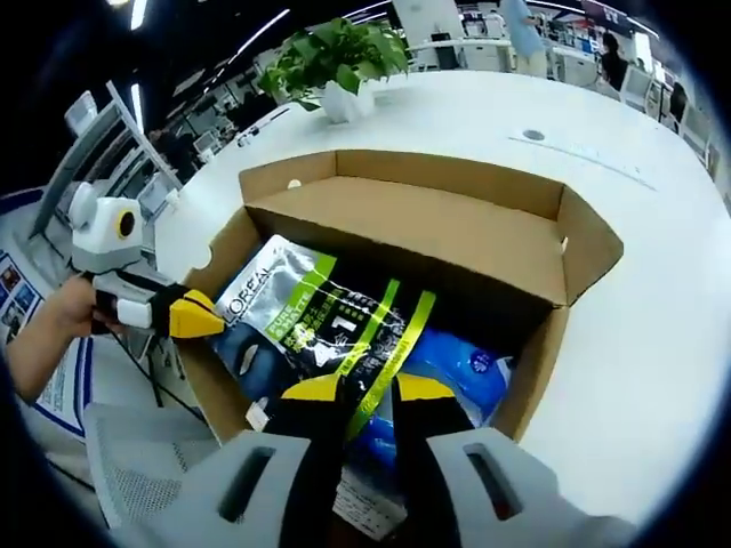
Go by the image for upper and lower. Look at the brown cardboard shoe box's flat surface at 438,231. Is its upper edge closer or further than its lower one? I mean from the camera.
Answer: further
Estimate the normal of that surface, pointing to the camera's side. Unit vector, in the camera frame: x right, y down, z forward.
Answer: x=-0.03, y=-0.84, z=-0.54
